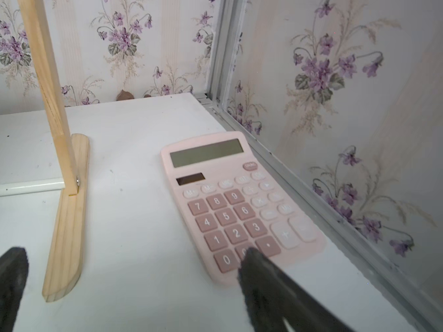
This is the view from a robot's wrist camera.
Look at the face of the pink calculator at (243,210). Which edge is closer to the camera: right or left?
the left edge

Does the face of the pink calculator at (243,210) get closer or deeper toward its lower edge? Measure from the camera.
closer

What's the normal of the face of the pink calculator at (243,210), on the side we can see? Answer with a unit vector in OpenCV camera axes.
(0.23, -0.66, -0.71)

